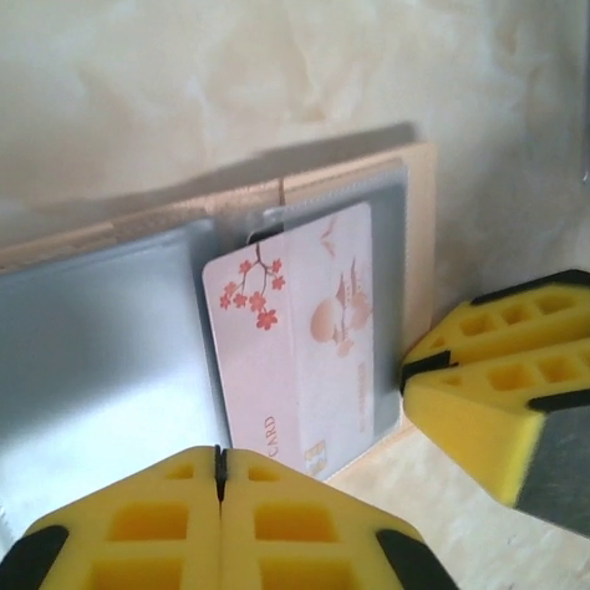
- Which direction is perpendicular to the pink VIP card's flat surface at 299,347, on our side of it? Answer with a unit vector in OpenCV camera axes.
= [0.65, 0.27, -0.71]
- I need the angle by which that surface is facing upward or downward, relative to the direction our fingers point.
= Up by 7°
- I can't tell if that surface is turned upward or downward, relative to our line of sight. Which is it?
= Down
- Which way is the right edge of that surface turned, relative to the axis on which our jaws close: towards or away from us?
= Away
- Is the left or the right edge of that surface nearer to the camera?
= Left
